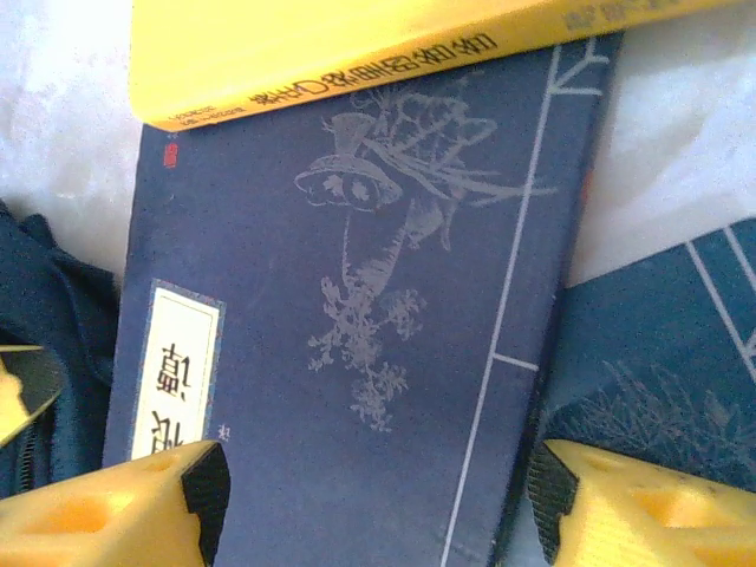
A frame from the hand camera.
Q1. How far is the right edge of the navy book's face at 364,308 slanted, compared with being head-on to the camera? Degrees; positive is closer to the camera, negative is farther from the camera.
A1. 34

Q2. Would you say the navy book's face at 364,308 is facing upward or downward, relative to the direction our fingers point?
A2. up

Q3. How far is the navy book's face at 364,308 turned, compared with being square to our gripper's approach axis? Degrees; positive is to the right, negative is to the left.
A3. -35

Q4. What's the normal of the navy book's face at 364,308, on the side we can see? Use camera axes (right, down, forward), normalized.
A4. [-0.53, -0.02, -0.85]

